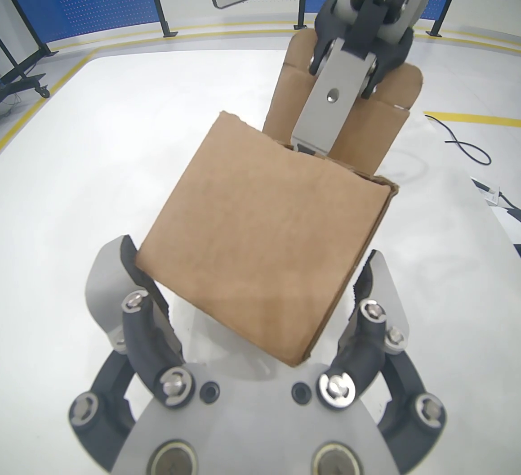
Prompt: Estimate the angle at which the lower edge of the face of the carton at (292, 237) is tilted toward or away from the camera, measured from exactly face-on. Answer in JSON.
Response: {"direction": "toward", "degrees": 5}

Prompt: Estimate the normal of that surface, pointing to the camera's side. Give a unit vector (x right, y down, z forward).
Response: (-0.05, -0.09, -0.99)

